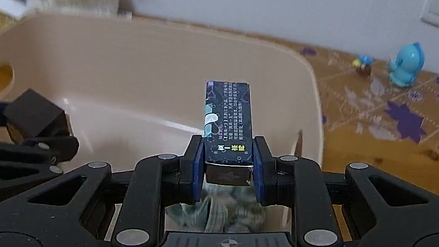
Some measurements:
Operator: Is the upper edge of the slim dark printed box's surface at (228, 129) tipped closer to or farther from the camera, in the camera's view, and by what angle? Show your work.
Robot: Normal (right, down, forward): (0.03, -0.59, -0.80)
Result: 35 degrees farther from the camera
